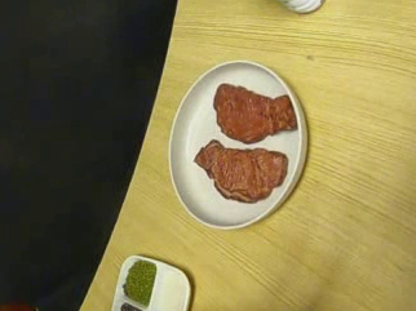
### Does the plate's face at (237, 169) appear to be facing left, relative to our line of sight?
yes

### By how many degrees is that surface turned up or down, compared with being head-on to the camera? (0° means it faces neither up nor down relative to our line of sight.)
up by 6°

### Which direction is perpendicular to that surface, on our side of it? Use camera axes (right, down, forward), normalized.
x=-0.69, y=-0.10, z=-0.71

